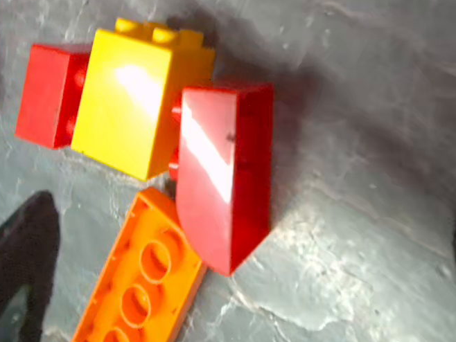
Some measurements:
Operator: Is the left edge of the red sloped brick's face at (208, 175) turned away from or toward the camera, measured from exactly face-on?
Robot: Away
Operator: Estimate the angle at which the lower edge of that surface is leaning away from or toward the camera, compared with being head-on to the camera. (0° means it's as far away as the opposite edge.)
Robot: Away by 14 degrees
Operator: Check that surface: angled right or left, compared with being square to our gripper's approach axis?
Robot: Left
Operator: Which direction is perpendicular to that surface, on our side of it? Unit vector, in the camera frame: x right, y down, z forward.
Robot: [-0.41, 0.22, -0.89]
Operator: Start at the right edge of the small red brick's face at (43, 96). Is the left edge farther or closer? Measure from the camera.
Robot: Farther
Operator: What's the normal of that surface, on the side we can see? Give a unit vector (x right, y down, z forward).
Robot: [-0.42, 0.21, -0.88]
